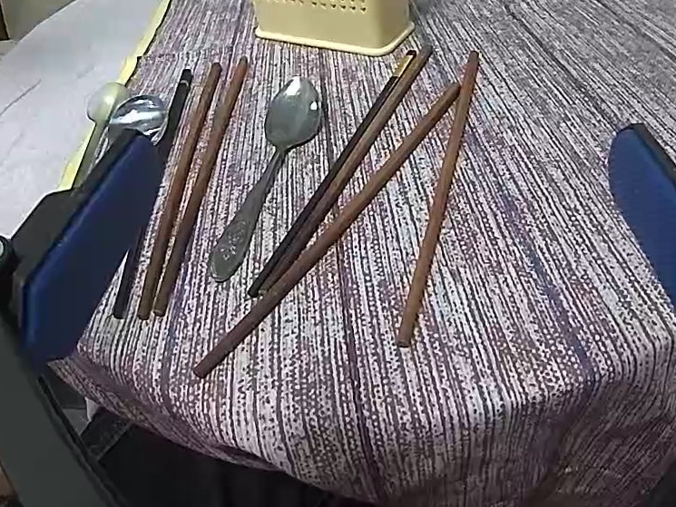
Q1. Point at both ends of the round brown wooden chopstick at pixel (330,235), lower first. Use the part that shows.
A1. (196,375) and (457,84)

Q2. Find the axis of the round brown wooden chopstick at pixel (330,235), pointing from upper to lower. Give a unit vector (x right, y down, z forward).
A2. (-0.55, 0.67, -0.50)

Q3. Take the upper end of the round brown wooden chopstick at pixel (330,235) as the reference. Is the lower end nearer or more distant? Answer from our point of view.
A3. Nearer

